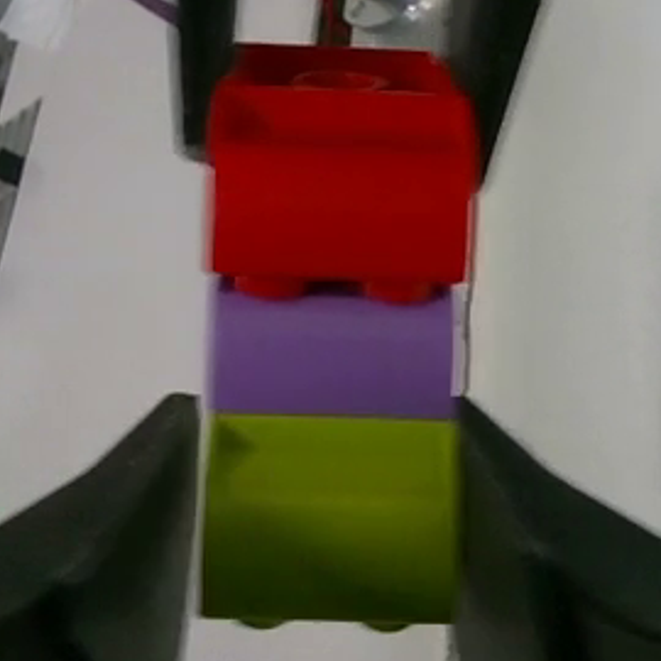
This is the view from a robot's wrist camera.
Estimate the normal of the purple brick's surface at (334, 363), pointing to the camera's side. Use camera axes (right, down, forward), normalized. [0.01, 0.34, -0.94]
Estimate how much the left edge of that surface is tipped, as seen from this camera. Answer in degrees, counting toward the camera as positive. 1
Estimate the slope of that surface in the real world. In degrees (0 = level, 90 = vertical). 60 deg
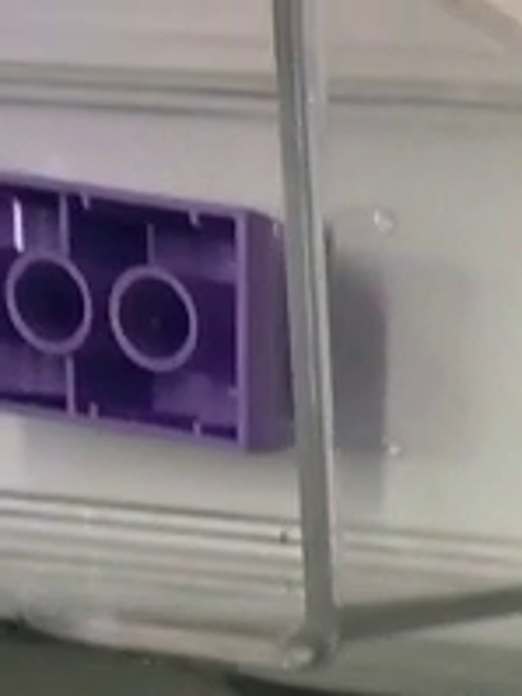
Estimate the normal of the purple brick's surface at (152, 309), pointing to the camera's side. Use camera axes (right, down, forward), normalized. [-0.66, 0.00, -0.75]
